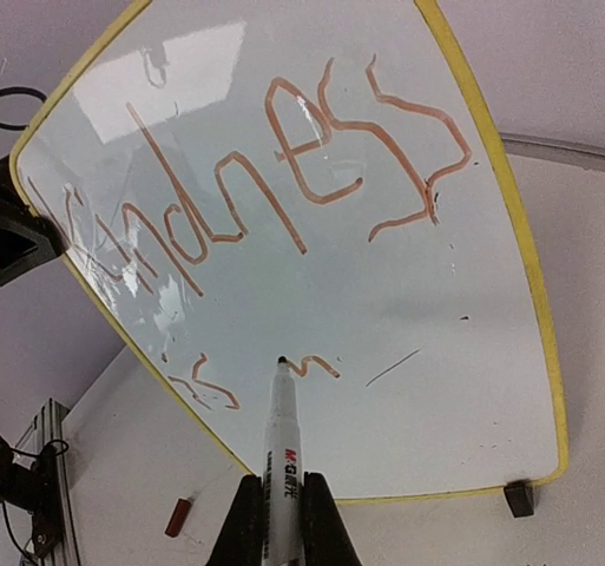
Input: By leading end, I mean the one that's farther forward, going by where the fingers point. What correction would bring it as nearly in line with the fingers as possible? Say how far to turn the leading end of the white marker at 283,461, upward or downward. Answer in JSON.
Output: {"turn": "up", "degrees": 7}
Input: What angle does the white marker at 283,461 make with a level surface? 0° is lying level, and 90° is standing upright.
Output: 20°
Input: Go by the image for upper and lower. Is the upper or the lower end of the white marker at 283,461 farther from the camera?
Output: Upper
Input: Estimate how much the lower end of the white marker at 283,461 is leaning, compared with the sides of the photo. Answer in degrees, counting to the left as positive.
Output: 1
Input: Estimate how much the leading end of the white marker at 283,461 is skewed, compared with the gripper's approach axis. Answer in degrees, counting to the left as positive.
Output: 0
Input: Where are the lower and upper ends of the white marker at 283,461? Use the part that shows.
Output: 282,565 and 284,357
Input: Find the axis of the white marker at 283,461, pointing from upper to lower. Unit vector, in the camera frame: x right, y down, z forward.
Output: [0.04, 0.32, -0.95]
